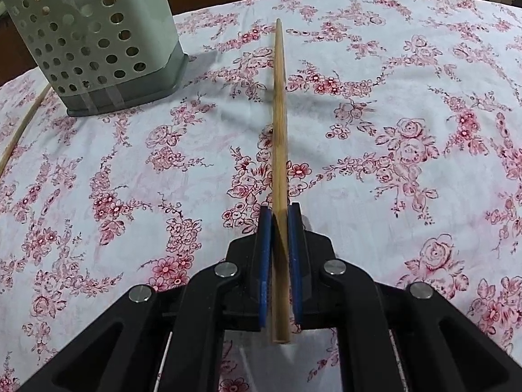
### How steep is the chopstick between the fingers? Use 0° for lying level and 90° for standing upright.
0 deg

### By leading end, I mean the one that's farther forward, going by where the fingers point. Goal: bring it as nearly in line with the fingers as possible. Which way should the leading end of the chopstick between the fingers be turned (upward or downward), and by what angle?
turn it 35 deg down

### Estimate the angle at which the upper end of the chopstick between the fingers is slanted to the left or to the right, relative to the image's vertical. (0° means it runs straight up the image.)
1 deg left

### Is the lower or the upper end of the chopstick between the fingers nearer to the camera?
lower

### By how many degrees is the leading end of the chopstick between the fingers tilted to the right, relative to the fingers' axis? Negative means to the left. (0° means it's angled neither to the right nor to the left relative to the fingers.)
-1

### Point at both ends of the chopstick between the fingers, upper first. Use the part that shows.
x=278, y=18 and x=282, y=342

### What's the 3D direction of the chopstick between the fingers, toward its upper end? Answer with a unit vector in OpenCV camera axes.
(0.03, -0.87, 0.49)

